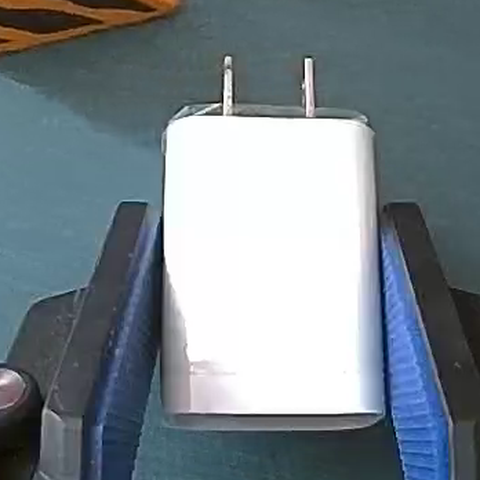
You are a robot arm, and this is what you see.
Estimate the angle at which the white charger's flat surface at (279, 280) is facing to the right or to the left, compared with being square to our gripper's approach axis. To the right by 4°.
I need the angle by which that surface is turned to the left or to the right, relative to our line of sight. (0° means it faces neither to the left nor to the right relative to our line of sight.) To the right by 4°.
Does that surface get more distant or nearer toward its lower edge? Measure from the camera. Nearer.
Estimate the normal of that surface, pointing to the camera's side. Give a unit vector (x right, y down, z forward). [0.02, -0.24, -0.97]
